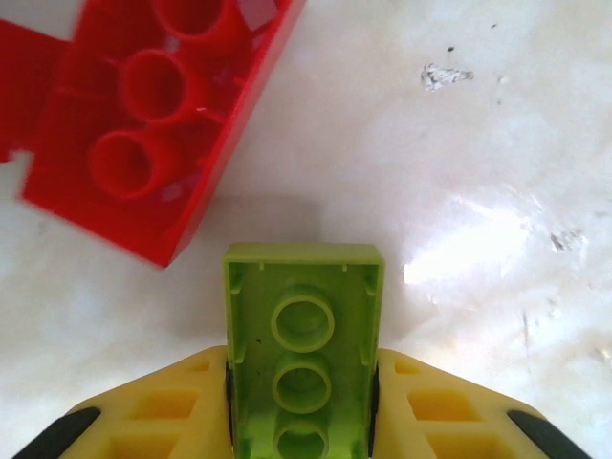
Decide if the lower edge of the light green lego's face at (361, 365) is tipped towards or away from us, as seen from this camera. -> away
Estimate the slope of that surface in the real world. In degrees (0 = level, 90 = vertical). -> 1°
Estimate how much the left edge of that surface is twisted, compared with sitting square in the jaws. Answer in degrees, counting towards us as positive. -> 1
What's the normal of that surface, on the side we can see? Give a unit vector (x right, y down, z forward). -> [0.02, 0.26, -0.97]
